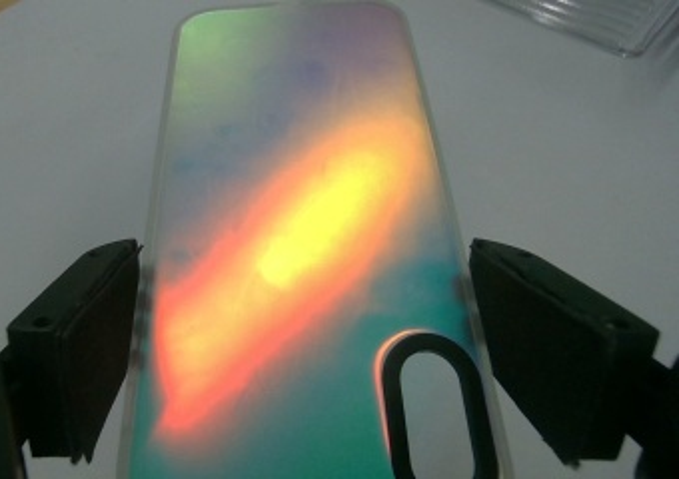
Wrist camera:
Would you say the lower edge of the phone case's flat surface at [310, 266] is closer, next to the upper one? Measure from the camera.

Yes

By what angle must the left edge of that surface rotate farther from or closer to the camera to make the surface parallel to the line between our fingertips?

Turn it closer to the camera by 3°

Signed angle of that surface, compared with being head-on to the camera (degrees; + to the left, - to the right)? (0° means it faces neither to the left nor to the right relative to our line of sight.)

-4

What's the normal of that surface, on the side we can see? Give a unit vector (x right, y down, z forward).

x=0.11, y=-0.45, z=-0.89

